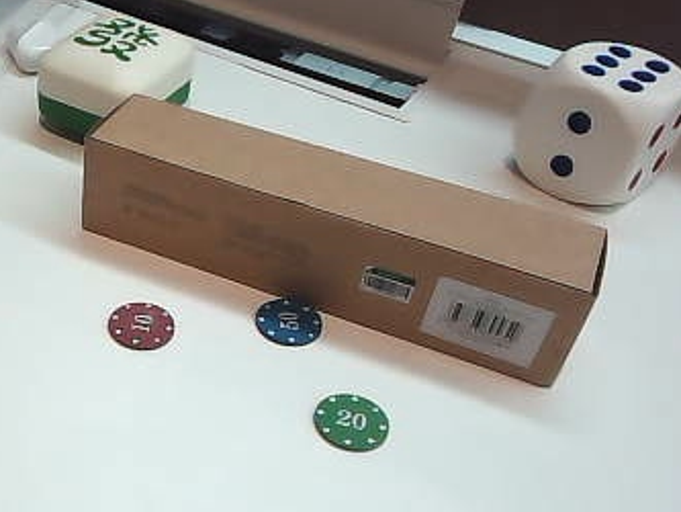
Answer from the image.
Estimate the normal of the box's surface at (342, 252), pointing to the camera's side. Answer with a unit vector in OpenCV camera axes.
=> (-0.27, 0.50, -0.82)
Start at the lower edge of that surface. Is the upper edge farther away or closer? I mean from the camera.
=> closer
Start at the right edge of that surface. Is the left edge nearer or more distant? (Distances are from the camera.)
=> more distant
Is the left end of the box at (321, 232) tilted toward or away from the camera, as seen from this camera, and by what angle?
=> 9 degrees away
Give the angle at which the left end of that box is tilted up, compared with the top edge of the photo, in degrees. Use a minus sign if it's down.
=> 19
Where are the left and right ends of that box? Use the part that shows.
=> (84, 149) and (584, 323)
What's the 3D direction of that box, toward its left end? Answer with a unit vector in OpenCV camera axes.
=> (-0.93, -0.35, 0.11)
